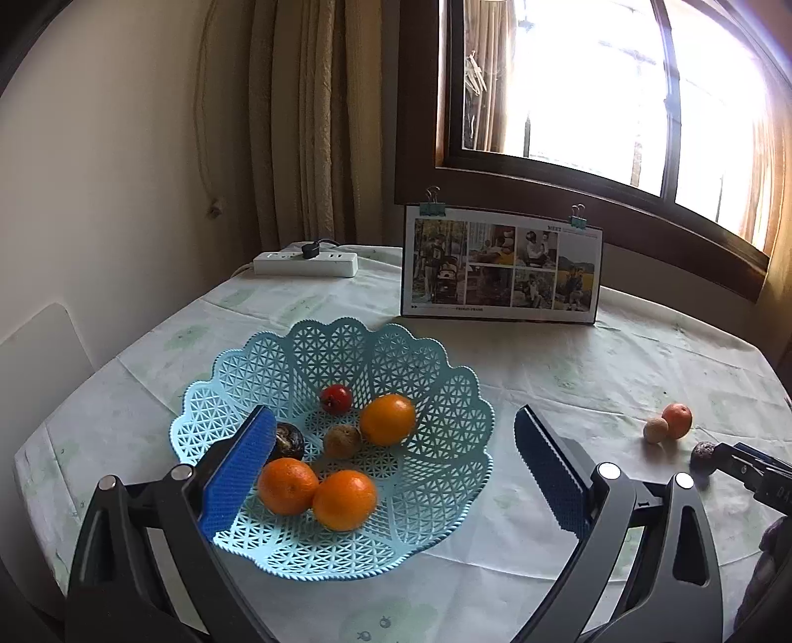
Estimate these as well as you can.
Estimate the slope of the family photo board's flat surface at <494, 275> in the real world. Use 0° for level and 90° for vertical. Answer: 72 deg
